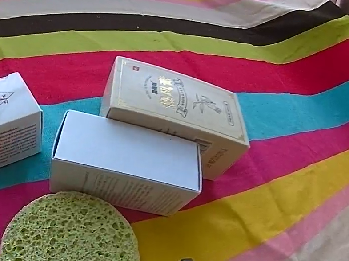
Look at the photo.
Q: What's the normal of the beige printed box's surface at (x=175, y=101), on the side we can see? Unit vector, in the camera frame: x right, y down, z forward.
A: x=0.40, y=-0.59, z=-0.70
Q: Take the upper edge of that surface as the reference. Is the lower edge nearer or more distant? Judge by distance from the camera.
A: Nearer
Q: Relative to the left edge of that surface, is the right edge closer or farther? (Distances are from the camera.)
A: Farther
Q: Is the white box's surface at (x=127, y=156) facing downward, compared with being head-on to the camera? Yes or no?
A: No
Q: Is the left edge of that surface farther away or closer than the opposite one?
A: Closer
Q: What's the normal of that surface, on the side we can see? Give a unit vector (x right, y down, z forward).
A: x=0.41, y=-0.58, z=-0.71
